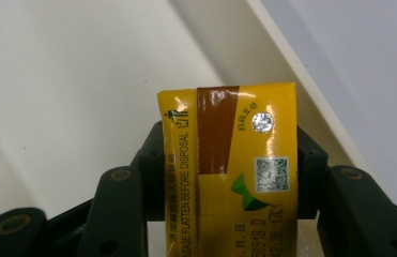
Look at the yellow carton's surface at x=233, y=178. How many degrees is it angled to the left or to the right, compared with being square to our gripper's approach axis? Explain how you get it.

Normal (right, down, forward): [-0.08, 0.05, -1.00]
Fingers: [0.04, -0.31, 0.95]
Result: to the left by 2 degrees

